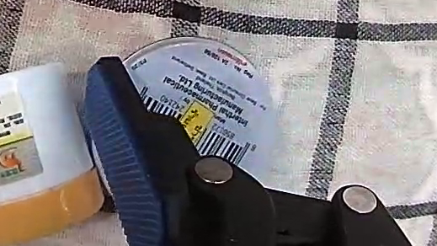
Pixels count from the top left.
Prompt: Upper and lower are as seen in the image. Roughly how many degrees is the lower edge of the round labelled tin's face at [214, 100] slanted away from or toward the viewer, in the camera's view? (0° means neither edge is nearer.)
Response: 7° away from the viewer

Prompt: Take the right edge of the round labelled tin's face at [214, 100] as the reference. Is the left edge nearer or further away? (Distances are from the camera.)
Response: Nearer

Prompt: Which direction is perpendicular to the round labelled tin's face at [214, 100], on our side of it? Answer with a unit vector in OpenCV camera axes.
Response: [0.21, 0.17, -0.96]

